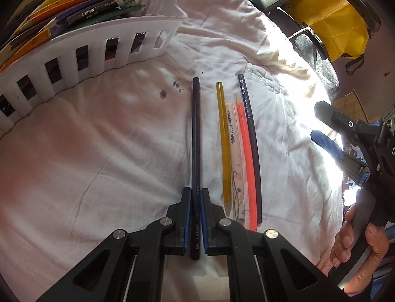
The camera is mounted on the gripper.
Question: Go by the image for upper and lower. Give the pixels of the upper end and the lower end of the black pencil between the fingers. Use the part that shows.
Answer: (195,77) and (195,260)

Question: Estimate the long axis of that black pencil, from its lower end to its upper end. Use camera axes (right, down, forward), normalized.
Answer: x=0.00, y=-0.95, z=0.33

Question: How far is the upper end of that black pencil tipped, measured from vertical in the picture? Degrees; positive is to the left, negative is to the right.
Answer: 0

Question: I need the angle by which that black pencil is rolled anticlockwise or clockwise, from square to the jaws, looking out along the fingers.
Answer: 0°.

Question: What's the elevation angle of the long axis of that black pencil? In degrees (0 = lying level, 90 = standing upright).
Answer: 0°.

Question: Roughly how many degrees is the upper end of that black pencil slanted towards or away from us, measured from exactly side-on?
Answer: 18° away.

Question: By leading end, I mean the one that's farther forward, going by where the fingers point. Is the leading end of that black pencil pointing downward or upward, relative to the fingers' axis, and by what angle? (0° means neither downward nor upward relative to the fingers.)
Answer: 56° up.

